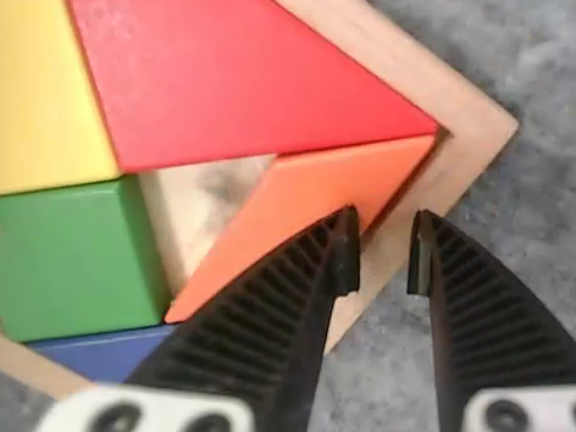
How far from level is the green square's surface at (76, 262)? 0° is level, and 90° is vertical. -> 4°
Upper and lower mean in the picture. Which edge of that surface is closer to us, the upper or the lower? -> the upper edge
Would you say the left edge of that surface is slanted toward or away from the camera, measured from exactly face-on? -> away
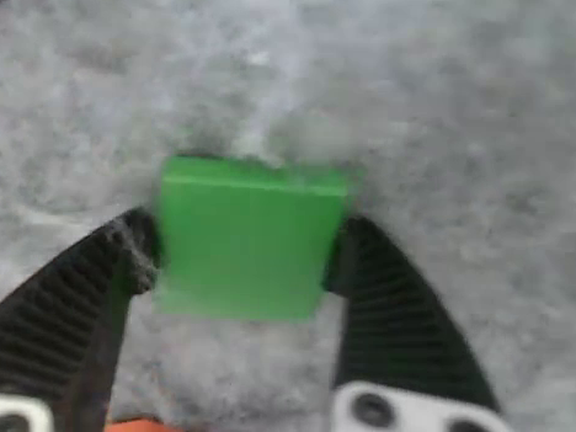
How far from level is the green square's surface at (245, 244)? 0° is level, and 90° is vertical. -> 1°
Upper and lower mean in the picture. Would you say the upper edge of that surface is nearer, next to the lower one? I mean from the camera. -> yes
